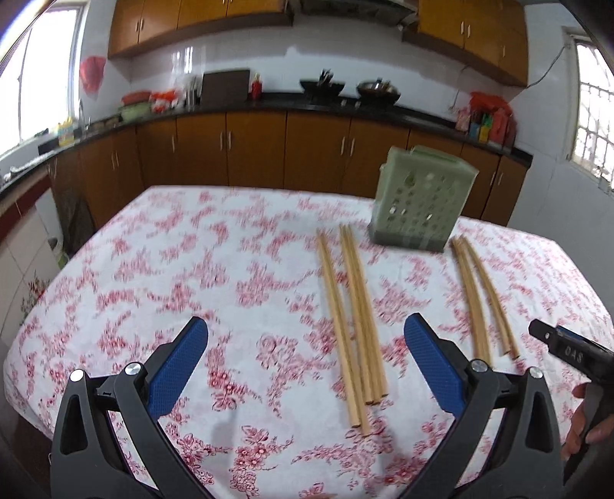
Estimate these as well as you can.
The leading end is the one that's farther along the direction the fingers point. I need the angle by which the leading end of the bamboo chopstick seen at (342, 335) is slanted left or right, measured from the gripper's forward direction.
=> 4° left
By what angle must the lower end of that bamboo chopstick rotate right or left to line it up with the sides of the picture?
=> turn it 12° left
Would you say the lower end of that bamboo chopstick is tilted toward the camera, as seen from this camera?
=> yes
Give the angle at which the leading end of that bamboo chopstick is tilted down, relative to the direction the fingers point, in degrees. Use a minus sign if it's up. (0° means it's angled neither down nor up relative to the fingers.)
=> -21
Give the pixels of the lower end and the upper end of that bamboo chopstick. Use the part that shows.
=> (361, 435) and (319, 232)
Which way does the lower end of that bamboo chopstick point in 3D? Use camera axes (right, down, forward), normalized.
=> (0.08, 0.60, -0.80)
